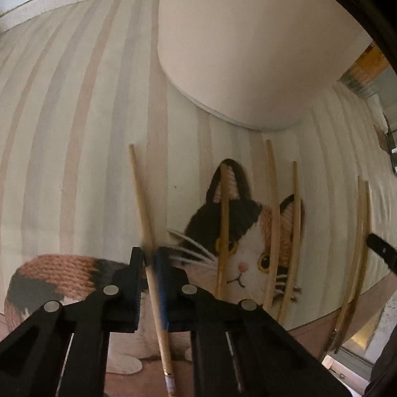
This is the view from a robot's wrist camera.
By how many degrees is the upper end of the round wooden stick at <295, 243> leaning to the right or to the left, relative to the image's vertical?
5 degrees right
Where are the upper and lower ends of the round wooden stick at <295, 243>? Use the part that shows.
<293, 161> and <280, 324>
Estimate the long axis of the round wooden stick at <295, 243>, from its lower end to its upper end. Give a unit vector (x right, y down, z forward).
(0.04, -0.99, 0.15)
